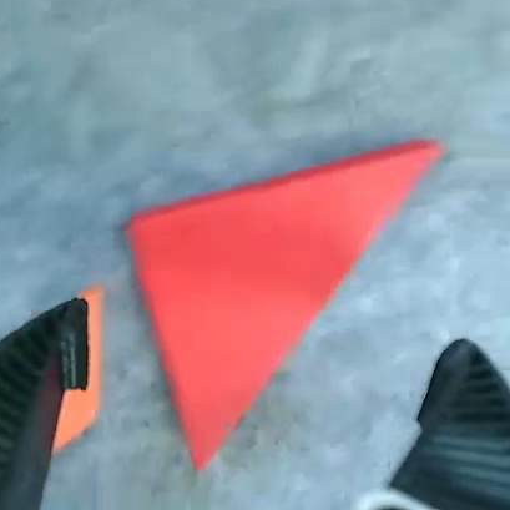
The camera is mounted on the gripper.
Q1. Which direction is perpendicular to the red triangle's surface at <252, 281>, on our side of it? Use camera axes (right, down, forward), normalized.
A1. (0.19, 0.34, -0.92)

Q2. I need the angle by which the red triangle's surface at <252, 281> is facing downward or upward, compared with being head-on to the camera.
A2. Downward by 23°

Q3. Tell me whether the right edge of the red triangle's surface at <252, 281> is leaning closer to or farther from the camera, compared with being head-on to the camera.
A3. Farther from the camera

